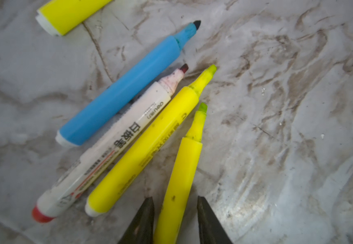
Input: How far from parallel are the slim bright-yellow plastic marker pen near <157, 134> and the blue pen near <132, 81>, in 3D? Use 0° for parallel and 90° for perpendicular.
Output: 6°
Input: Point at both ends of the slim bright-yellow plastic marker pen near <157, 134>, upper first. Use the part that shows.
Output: <215, 65> and <89, 215>
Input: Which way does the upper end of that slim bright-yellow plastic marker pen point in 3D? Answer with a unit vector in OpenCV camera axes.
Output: (0.66, -0.74, 0.13)
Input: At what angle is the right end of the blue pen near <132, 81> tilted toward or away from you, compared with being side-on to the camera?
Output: 6° away
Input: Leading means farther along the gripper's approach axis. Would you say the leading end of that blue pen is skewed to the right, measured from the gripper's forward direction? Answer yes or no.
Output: yes
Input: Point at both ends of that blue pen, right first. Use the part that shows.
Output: <200, 21> and <61, 145>
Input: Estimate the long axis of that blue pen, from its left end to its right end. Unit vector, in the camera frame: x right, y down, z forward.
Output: (0.73, -0.67, 0.13)
